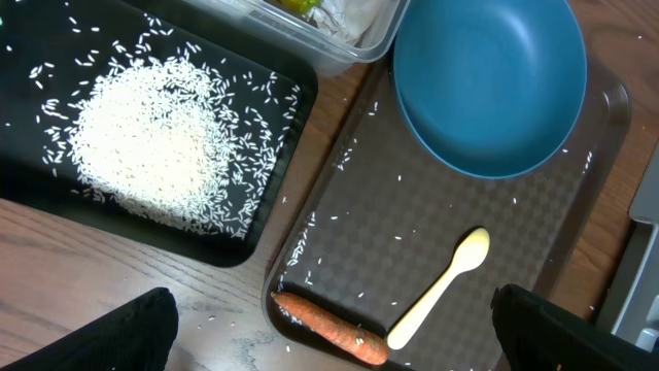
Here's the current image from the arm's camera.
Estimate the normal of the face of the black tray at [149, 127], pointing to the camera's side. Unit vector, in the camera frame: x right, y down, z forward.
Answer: [0.20, 0.06, -0.98]
